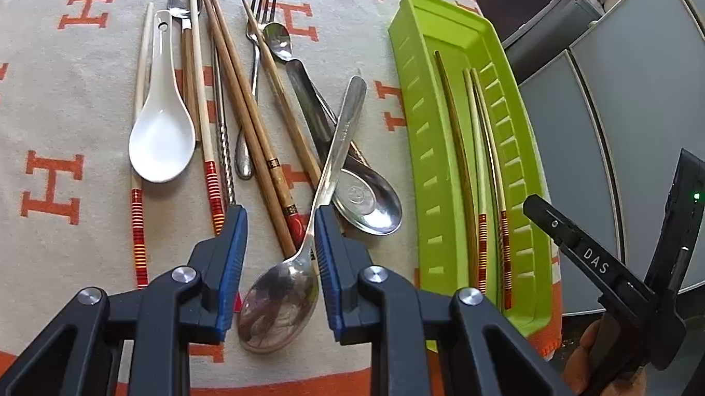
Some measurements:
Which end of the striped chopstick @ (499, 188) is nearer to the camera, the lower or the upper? lower
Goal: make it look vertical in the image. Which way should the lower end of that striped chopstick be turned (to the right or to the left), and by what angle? turn it left by 8°
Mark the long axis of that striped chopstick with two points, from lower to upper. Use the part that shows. (505, 310) and (472, 69)
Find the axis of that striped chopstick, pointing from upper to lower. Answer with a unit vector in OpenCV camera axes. x=0.02, y=0.97, z=-0.23
